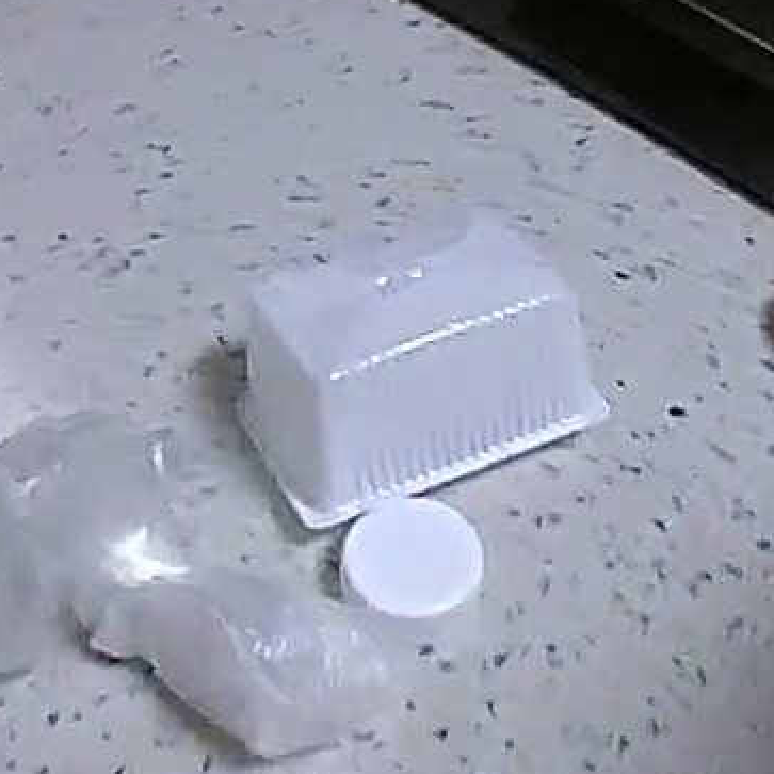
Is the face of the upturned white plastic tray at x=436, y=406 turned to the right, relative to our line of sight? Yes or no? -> Yes
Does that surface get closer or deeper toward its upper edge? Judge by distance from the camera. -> Closer
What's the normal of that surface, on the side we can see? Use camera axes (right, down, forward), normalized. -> (0.42, 0.43, -0.80)
